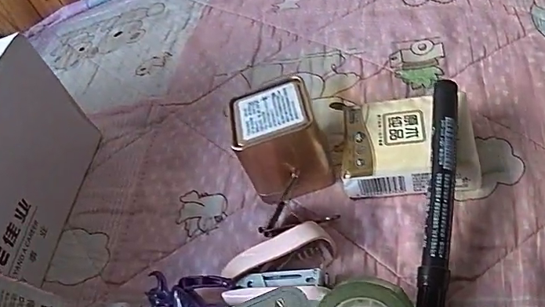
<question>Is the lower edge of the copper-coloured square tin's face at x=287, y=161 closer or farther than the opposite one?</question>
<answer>farther</answer>
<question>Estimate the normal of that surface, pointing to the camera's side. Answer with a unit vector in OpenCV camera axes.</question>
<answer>x=0.10, y=0.65, z=-0.75</answer>
